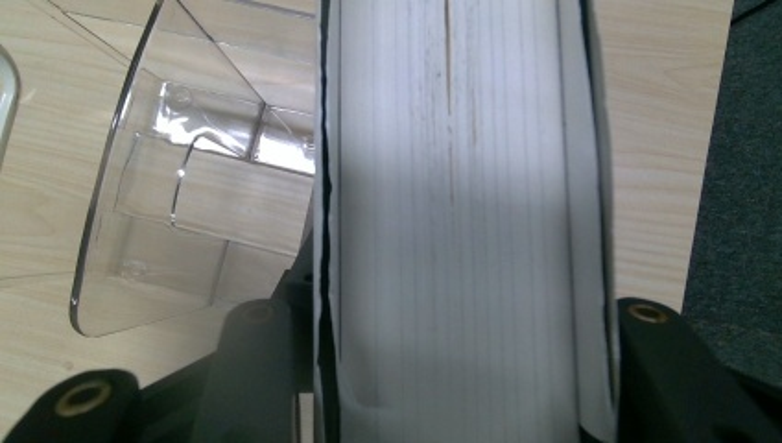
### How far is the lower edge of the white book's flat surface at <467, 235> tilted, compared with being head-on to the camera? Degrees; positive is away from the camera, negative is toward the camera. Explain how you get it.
Normal (right, down, forward): [-0.03, -0.05, -1.00]
Result: -1

